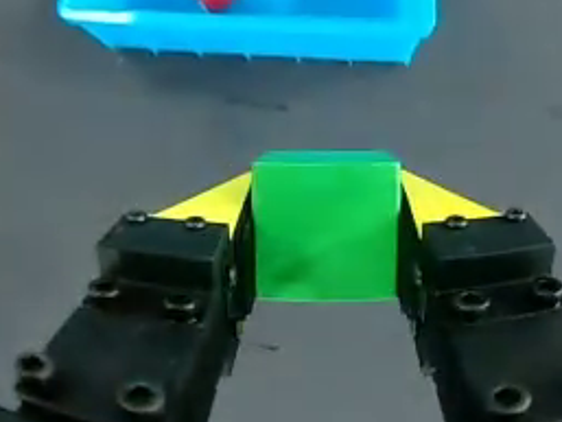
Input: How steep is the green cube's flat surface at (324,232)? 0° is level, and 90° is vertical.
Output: 12°
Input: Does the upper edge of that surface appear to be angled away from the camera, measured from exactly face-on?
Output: no
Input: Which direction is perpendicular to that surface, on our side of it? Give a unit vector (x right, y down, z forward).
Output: [-0.13, 0.22, -0.97]
